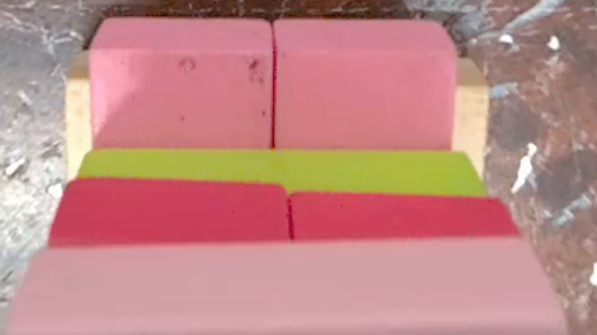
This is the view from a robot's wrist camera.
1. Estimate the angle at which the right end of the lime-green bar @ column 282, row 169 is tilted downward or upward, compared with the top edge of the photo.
Down by 2°
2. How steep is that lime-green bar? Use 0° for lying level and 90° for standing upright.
7°
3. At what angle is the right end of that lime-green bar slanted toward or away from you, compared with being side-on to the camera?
Toward by 4°
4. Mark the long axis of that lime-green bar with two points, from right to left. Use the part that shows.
column 486, row 177 and column 78, row 160
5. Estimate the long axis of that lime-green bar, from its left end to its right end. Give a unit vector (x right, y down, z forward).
x=1.00, y=0.04, z=-0.05
